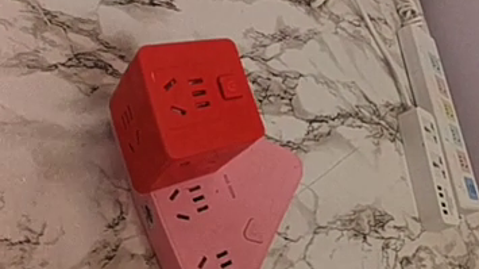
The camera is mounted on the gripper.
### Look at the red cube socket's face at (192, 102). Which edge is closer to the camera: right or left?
left

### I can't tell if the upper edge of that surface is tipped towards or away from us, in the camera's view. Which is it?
away

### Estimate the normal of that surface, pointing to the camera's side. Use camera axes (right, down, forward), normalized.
x=0.45, y=-0.35, z=-0.82

